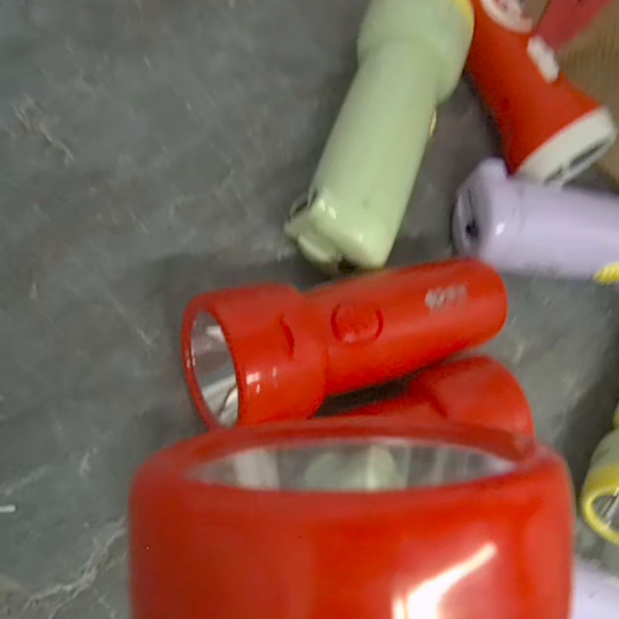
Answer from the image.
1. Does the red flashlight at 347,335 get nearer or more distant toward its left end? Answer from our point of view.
nearer
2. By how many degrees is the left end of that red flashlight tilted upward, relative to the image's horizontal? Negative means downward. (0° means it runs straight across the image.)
-15
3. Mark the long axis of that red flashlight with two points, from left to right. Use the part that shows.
187,379 and 506,292
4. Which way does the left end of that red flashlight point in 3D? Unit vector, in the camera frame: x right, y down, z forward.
(-0.83, 0.18, -0.52)
